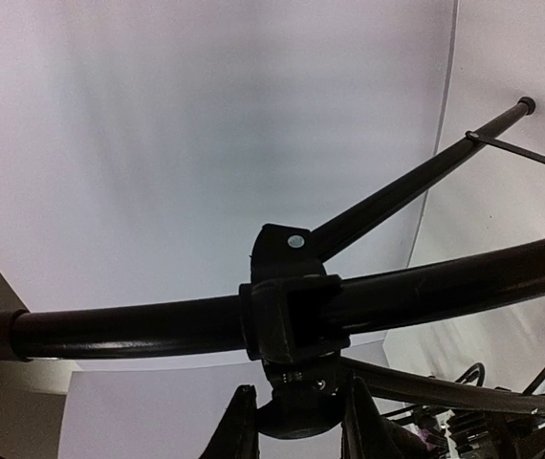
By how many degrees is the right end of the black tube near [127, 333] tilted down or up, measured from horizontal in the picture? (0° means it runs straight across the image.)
up by 3°
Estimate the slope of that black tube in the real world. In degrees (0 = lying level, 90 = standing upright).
87°
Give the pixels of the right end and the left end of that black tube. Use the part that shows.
[242, 324] and [10, 335]
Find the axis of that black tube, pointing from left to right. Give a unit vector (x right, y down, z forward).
[0.99, -0.14, -0.02]
